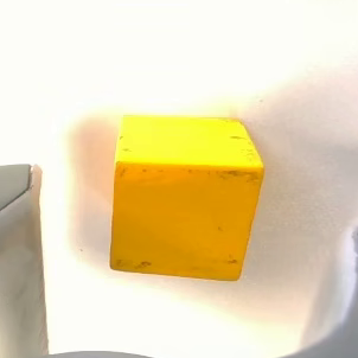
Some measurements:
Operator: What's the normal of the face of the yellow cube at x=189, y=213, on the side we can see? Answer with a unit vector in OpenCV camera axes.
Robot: x=0.08, y=0.44, z=-0.90
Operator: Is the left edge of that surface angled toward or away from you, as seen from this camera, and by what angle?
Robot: toward by 6°
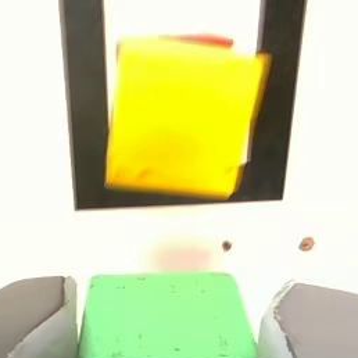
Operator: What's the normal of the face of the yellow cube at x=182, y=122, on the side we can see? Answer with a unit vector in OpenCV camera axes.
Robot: x=0.11, y=0.24, z=-0.97
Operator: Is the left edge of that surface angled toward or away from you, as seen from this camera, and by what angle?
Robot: toward by 7°
